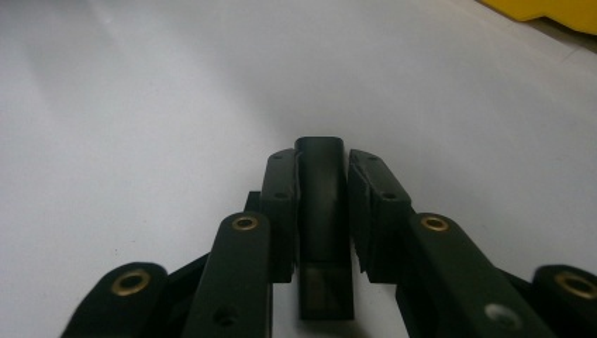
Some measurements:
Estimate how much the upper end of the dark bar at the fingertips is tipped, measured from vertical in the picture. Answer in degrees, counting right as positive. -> -2
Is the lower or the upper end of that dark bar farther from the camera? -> the upper end
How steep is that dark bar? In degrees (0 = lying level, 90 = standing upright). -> 4 deg
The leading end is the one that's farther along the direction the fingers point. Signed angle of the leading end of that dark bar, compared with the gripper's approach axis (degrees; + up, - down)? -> 46
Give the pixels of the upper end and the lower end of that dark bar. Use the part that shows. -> (321, 137) and (326, 319)
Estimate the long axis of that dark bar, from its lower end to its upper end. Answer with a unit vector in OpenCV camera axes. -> [0.01, -0.90, 0.43]
